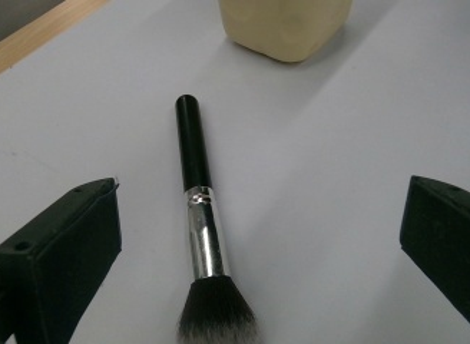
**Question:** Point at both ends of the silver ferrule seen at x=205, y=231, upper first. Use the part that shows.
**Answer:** x=200, y=187 and x=210, y=277

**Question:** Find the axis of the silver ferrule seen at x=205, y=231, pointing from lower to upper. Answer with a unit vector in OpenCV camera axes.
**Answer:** x=-0.16, y=-0.80, z=0.57

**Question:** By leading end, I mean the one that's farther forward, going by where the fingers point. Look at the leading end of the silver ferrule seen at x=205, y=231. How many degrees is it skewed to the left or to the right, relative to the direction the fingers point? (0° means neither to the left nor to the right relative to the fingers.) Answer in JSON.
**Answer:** {"direction": "left", "degrees": 10}

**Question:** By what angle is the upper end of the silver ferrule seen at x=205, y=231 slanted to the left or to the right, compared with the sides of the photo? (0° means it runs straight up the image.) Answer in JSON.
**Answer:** {"direction": "left", "degrees": 6}

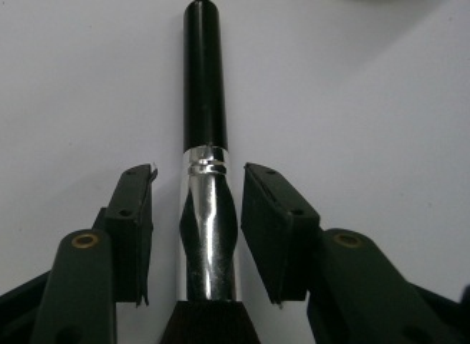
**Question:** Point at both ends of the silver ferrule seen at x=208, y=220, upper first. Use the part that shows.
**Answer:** x=203, y=146 and x=213, y=300

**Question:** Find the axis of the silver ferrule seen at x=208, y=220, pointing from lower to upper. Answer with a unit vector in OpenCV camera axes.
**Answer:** x=-0.09, y=-0.91, z=0.41

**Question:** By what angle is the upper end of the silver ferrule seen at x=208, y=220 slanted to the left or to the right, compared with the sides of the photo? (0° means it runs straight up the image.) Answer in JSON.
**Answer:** {"direction": "left", "degrees": 3}

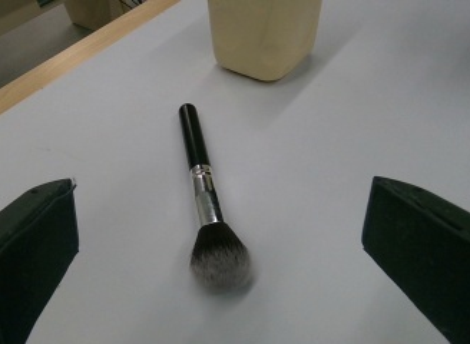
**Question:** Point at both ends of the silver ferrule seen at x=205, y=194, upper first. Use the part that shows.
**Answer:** x=199, y=164 and x=211, y=224

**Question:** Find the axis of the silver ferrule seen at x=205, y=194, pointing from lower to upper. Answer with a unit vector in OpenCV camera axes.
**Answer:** x=-0.22, y=-0.73, z=0.65

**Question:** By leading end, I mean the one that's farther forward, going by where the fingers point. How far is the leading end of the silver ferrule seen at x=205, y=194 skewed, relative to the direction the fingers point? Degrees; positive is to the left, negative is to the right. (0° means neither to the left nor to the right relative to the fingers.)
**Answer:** 8

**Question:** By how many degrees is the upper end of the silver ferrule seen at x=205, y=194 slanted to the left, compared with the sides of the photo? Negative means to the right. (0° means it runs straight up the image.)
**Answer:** 12

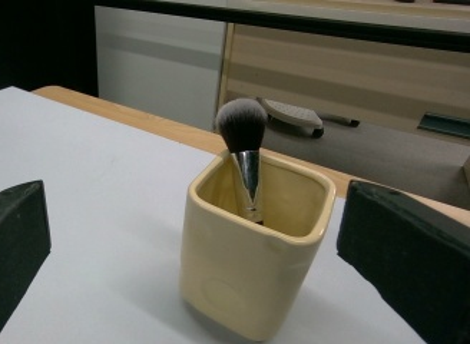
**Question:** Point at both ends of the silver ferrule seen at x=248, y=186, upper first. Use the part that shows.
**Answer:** x=247, y=150 and x=248, y=221

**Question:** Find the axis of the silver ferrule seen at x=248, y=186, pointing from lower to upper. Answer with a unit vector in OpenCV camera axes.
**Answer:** x=-0.02, y=-0.99, z=-0.15

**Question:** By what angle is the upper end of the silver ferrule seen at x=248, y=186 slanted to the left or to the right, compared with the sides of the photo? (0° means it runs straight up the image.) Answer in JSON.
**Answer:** {"direction": "left", "degrees": 1}

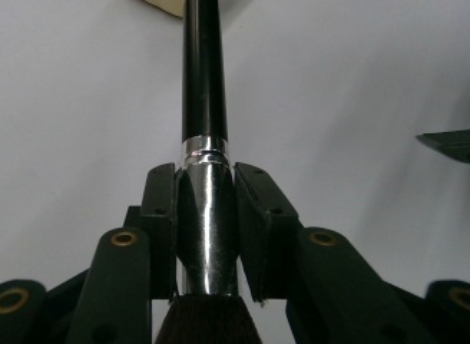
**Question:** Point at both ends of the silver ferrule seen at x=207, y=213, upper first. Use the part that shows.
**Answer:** x=202, y=136 and x=211, y=294

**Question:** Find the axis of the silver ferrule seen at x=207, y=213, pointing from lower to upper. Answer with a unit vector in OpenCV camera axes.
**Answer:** x=-0.09, y=-0.95, z=0.30

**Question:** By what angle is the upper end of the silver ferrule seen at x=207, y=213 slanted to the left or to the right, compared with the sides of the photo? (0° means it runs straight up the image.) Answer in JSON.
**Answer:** {"direction": "left", "degrees": 3}

